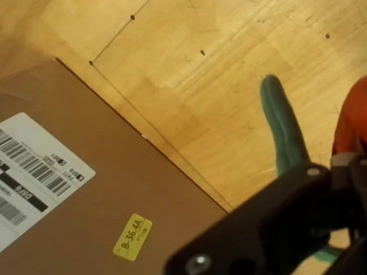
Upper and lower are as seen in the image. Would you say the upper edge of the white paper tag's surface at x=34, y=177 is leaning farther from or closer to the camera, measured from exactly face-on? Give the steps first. Normal (right, down, forward): x=0.46, y=-0.48, z=-0.75
Result: Farther from the camera.
